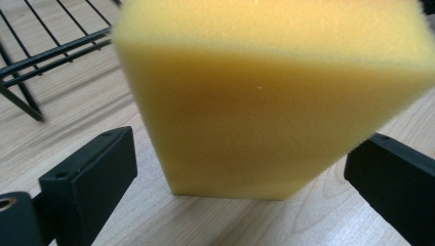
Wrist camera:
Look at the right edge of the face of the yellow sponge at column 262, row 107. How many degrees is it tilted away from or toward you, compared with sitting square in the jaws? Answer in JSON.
{"direction": "toward", "degrees": 3}
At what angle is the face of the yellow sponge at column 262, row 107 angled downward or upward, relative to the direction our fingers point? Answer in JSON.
{"direction": "down", "degrees": 39}
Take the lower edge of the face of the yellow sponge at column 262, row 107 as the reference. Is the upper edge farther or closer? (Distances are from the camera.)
closer
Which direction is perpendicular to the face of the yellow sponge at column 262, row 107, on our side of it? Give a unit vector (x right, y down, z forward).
x=-0.04, y=0.84, z=-0.55
